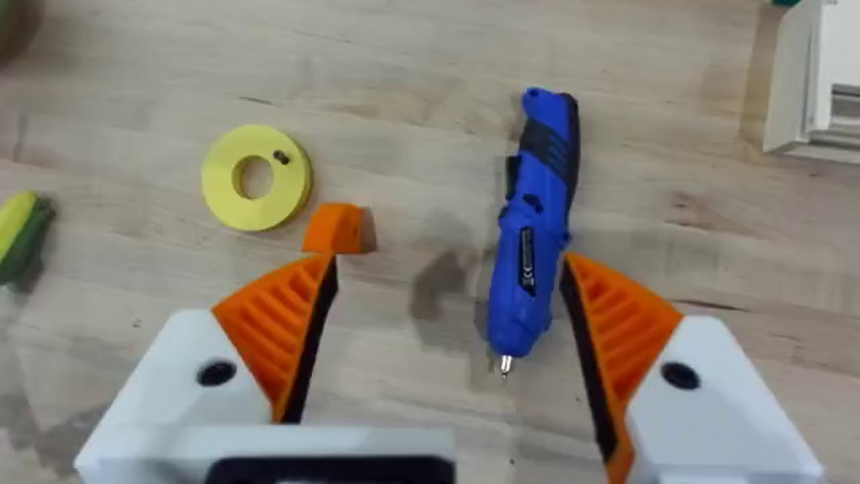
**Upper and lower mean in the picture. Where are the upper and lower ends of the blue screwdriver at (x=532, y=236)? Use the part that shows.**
(x=560, y=90) and (x=505, y=378)

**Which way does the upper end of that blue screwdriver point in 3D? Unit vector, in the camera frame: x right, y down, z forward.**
(0.21, -0.97, 0.08)

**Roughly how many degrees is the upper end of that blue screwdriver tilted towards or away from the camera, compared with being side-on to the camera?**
away from the camera by 8°

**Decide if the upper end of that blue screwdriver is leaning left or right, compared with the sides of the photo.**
right

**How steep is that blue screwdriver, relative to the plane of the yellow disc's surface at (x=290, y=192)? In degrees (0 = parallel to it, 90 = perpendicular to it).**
3°

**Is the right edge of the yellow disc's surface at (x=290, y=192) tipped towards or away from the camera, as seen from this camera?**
towards the camera

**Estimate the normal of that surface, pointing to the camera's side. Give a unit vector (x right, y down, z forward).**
(-0.11, -0.05, -0.99)

